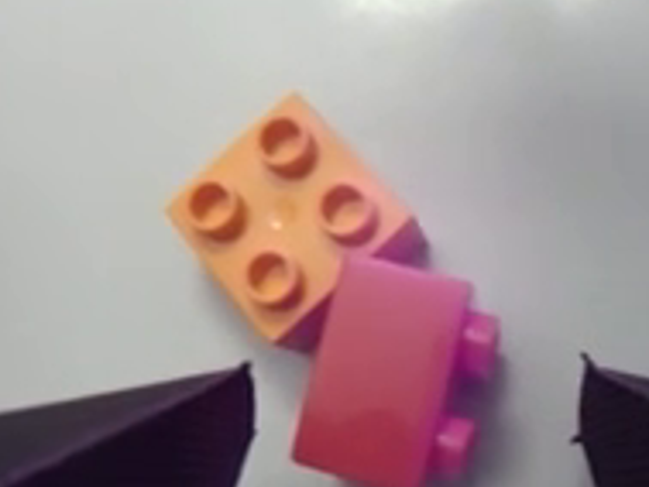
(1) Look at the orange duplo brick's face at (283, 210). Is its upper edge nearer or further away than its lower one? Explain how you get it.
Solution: Normal (right, down, forward): [-0.24, -0.19, -0.95]
Result: further away
